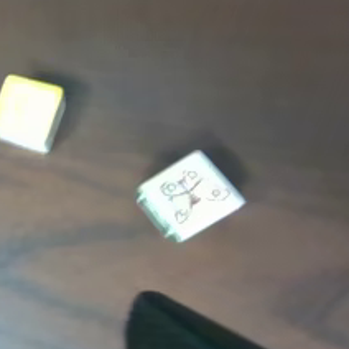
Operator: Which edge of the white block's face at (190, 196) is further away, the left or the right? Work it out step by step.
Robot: Normal (right, down, forward): (0.16, -0.10, -0.98)
Result: Right
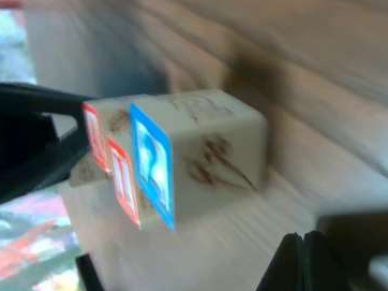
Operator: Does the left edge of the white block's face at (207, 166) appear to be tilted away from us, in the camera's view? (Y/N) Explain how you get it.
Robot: Normal (right, down, forward): (0.35, 0.36, -0.86)
Result: N
